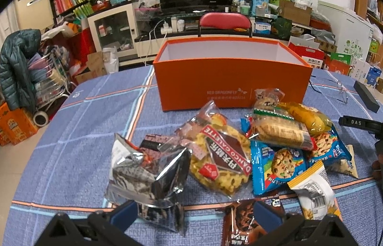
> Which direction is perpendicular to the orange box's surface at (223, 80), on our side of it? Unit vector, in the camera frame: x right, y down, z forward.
[0.07, 0.66, -0.75]
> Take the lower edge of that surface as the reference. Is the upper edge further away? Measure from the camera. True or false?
False.
